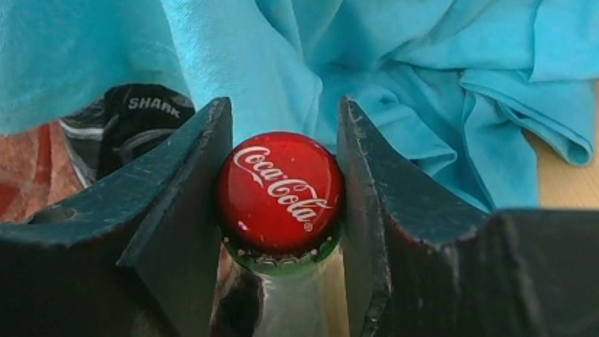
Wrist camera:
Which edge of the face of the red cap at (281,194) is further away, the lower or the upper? Upper
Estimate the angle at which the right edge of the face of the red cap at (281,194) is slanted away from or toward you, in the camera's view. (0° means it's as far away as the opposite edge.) 0°
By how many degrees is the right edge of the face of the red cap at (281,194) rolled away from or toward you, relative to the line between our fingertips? 2° away
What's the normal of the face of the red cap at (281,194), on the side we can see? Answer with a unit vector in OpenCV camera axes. x=0.02, y=-0.39, z=-0.92
